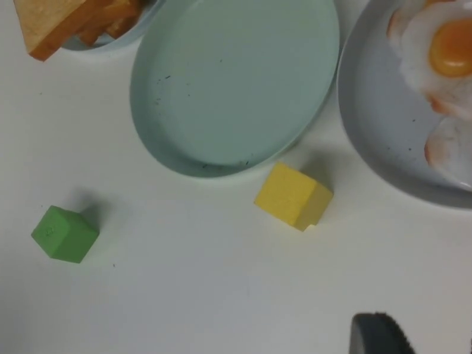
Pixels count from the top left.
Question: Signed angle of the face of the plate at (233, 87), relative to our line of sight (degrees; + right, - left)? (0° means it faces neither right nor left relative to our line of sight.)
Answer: -30

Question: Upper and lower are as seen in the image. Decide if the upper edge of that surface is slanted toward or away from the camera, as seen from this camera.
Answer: away

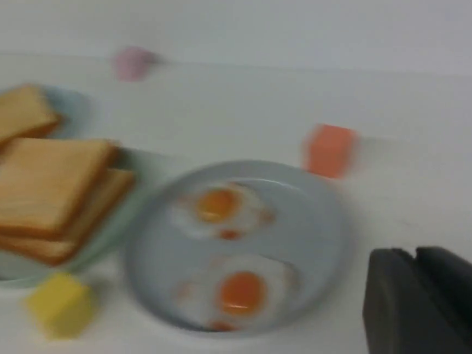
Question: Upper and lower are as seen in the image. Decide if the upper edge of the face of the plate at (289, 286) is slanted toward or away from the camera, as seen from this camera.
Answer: away

